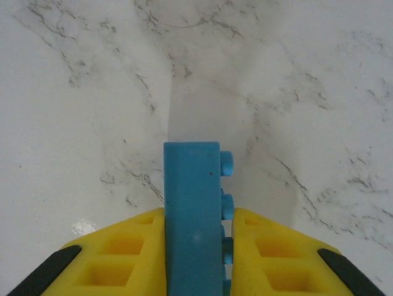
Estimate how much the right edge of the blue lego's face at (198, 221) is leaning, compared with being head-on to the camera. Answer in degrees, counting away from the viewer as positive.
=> 0
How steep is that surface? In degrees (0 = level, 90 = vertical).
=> 3°.
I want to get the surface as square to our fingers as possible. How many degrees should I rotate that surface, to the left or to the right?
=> 0°.
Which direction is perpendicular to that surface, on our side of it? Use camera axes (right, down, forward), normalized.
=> (-0.01, -0.08, -1.00)
